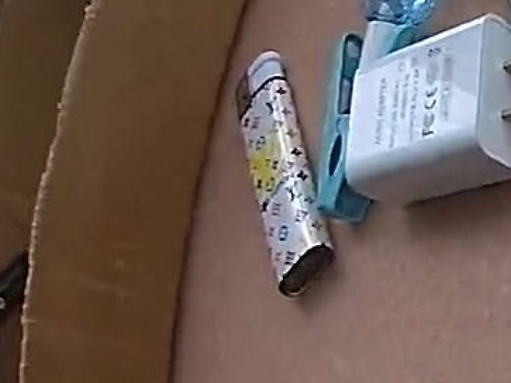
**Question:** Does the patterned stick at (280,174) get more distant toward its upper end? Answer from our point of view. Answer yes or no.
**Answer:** Yes.

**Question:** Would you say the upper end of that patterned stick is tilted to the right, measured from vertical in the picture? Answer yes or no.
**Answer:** No.

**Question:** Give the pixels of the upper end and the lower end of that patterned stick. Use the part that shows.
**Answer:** (256,53) and (312,293)

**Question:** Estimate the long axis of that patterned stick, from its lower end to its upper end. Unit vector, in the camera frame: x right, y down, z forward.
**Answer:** (-0.17, -0.74, 0.65)

